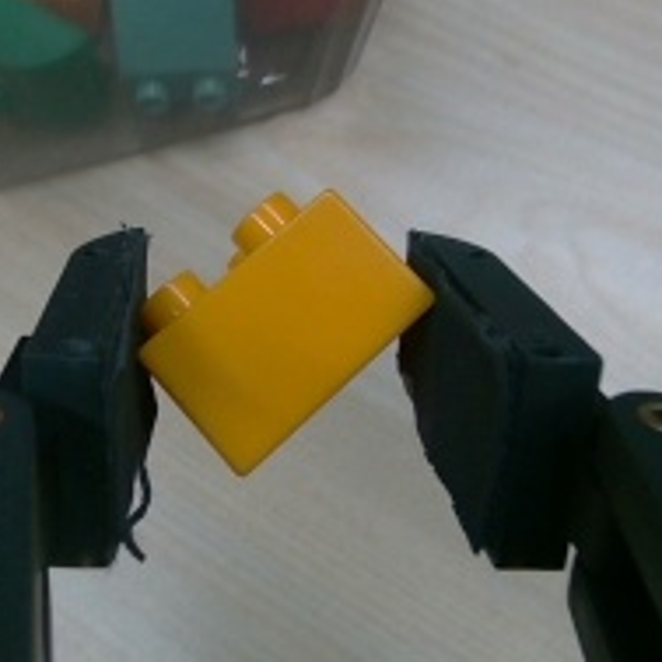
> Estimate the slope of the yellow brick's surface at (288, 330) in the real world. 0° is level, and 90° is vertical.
13 deg
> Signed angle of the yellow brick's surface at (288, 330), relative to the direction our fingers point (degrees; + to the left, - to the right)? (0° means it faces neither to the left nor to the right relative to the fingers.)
-2
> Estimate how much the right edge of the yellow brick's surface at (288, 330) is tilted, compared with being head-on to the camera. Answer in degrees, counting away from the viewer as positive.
7
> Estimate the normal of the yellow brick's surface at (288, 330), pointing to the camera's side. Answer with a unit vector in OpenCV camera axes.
x=0.18, y=-0.05, z=-0.98
